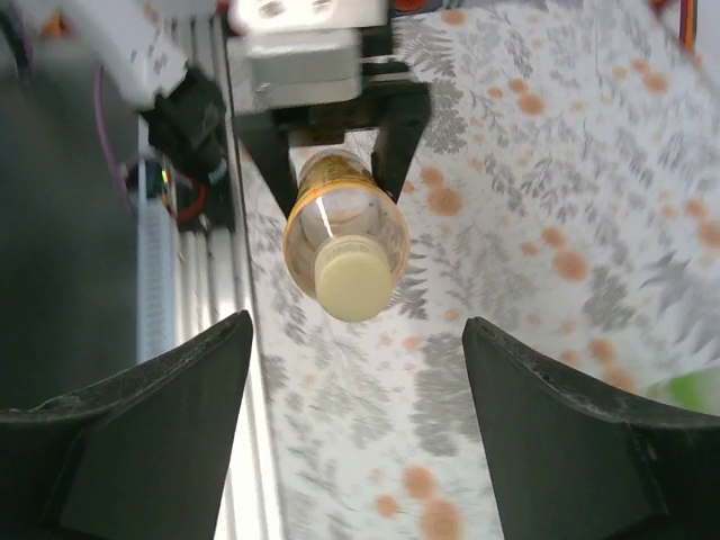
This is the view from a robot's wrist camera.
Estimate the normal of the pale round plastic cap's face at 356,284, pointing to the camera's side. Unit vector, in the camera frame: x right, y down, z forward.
x=0.07, y=0.26, z=-0.96
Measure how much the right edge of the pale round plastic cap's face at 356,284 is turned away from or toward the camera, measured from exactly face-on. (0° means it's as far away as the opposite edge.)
4 degrees away from the camera
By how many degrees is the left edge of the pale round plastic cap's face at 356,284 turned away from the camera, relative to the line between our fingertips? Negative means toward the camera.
-5
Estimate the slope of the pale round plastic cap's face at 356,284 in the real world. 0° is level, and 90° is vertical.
40 degrees
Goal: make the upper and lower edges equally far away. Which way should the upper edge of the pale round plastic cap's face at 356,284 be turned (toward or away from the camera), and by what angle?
turn it 17 degrees away from the camera
